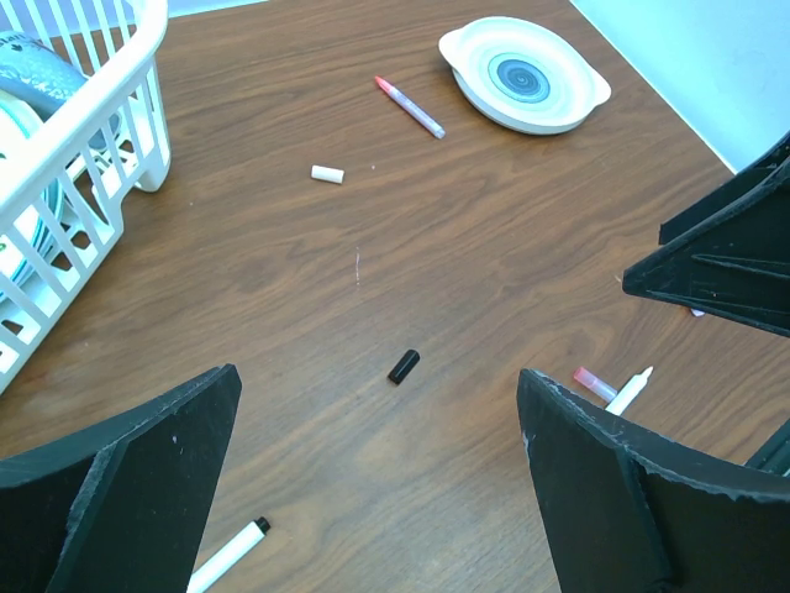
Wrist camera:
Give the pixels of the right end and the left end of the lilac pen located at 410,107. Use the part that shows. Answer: 443,136 and 375,77
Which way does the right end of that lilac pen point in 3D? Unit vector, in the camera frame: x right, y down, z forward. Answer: [0.71, 0.68, -0.19]
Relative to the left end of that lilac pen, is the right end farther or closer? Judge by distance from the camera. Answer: closer
